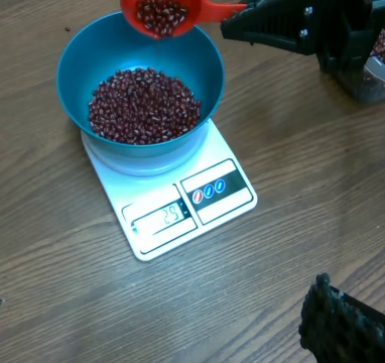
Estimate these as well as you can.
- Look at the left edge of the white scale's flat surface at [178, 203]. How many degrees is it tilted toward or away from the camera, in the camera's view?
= 7 degrees toward
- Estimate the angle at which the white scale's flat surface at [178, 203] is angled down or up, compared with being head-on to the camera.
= 12 degrees up
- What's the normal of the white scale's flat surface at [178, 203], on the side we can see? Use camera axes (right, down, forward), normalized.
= x=0.17, y=-0.27, z=-0.95
